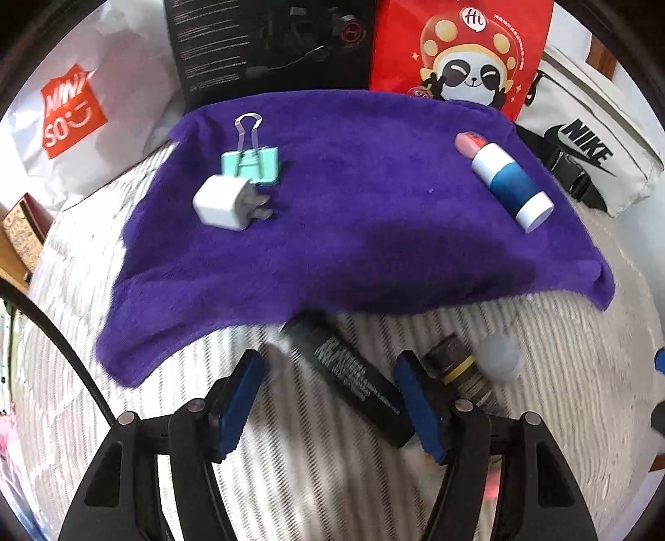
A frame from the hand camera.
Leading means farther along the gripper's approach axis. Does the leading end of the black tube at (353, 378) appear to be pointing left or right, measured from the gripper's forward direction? left
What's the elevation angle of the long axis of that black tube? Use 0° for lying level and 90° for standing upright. 0 deg
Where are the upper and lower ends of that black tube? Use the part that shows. (294, 316) and (413, 436)
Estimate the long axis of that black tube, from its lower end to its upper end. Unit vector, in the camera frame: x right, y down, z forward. x=-0.68, y=-0.64, z=0.34
